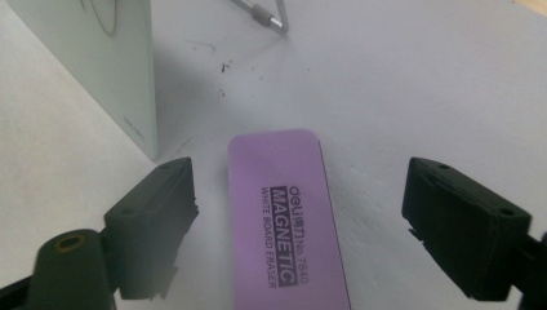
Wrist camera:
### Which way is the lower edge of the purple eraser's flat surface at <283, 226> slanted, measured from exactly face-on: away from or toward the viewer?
Toward.

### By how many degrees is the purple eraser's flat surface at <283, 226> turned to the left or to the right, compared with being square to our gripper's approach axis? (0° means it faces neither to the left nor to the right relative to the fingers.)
2° left.

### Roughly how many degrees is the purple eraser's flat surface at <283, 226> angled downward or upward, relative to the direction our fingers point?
42° up.

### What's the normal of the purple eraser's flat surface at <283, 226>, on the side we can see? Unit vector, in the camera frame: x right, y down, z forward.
(-0.02, -0.41, -0.91)

